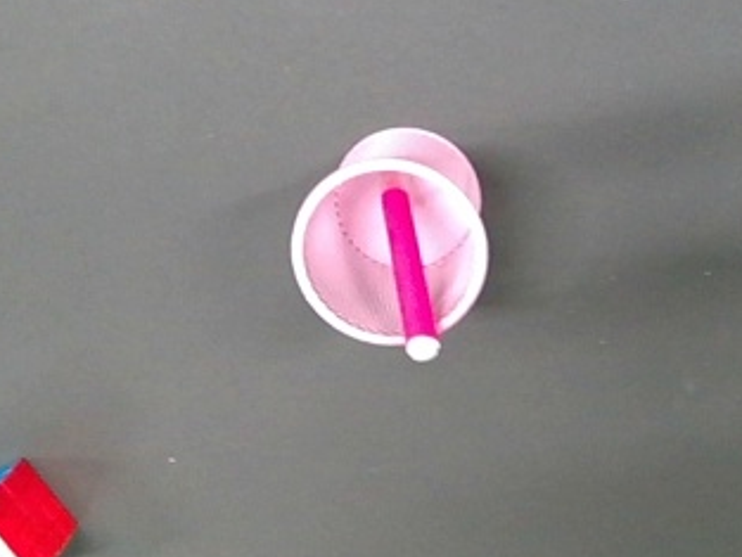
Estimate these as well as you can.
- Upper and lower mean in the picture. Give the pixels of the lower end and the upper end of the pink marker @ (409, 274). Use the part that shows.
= (427, 361) and (392, 187)
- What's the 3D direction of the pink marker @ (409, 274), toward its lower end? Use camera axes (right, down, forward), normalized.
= [0.14, 0.80, -0.59]
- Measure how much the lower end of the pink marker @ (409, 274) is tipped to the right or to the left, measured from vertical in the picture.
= To the right by 11°
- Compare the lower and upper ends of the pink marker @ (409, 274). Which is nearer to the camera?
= The lower end
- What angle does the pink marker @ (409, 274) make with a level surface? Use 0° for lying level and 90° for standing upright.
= 53°
